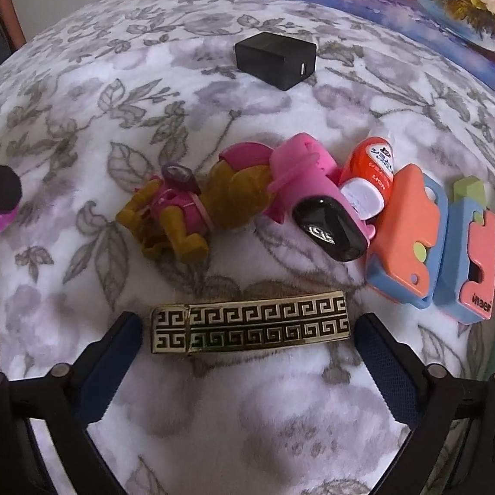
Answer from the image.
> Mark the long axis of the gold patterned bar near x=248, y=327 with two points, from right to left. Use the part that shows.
x=348, y=313 and x=149, y=332
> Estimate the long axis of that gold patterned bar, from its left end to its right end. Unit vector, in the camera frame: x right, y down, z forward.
(1.00, -0.09, 0.03)
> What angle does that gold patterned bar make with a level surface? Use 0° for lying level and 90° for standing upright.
1°.
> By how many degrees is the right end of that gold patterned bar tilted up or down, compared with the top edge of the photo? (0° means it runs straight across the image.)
Up by 5°.
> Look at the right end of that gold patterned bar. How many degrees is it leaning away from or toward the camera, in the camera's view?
Away by 1°.
